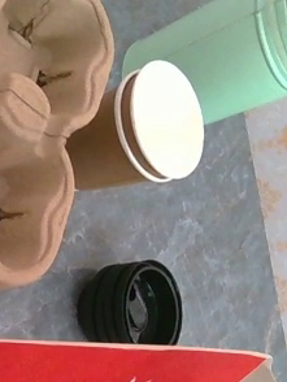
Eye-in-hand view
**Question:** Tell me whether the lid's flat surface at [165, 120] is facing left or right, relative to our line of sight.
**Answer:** Right.

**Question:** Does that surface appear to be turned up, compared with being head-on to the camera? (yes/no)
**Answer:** Yes.

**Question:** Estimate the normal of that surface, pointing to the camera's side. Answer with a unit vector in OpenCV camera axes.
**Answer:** x=0.80, y=-0.18, z=-0.58

